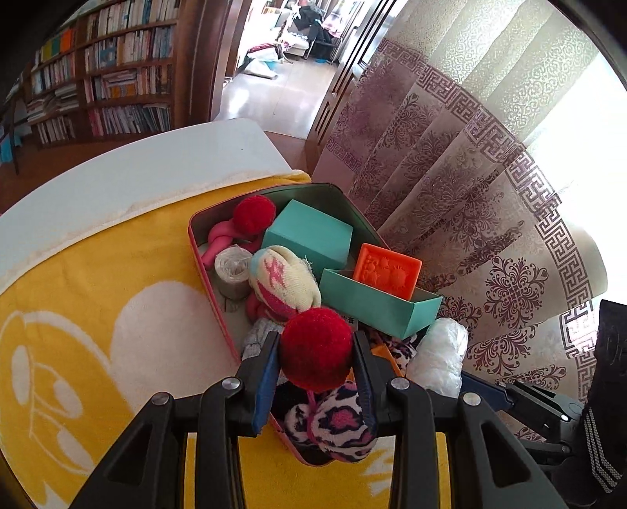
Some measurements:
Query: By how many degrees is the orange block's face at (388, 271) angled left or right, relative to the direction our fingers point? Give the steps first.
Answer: Normal (right, down, forward): (-0.39, -0.10, -0.92)
Fingers: (0.01, -0.18, 0.98)
Result: Left by 23°
